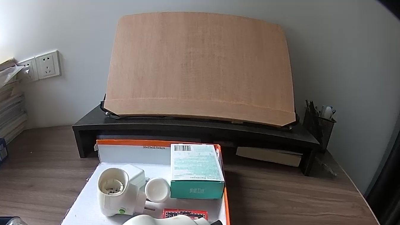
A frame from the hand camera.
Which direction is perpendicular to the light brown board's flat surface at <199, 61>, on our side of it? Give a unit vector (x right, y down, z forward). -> x=0.02, y=-0.28, z=-0.96
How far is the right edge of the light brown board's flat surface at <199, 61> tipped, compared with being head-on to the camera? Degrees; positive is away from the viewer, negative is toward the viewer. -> 1
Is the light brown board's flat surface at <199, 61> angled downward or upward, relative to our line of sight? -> up
